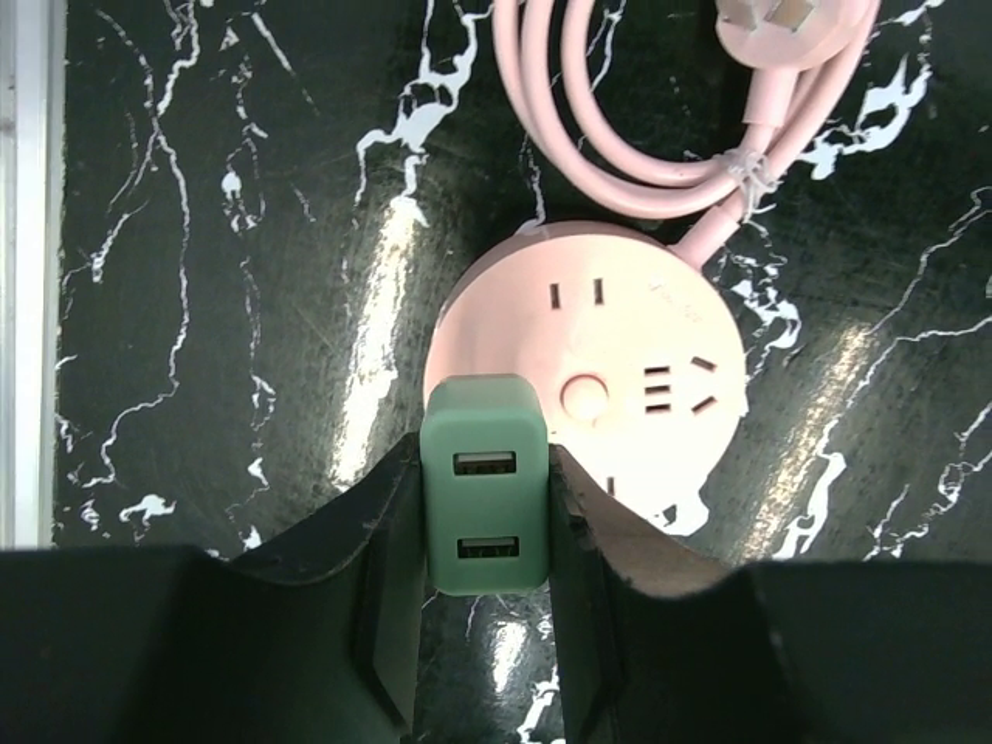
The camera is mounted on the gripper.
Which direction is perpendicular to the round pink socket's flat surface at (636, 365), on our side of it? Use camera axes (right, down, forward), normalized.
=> [0.03, 0.33, -0.94]
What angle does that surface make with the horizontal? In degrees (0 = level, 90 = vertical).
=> 2 degrees
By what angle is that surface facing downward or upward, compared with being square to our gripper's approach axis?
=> Upward by 30 degrees
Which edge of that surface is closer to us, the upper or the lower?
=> The upper edge
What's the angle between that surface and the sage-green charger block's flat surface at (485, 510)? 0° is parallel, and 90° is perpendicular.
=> 15 degrees
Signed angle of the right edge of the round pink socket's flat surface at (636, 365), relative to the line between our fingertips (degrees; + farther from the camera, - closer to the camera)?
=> 2
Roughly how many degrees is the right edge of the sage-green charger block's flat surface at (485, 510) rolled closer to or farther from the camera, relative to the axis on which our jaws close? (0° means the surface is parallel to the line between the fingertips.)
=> 0 degrees
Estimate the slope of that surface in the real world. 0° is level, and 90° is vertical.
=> 16 degrees
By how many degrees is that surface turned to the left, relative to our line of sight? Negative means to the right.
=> 1
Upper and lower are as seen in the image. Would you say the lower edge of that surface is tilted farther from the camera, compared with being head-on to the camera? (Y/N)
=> Y
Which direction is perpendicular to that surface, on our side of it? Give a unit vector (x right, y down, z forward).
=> [0.00, 0.08, -1.00]
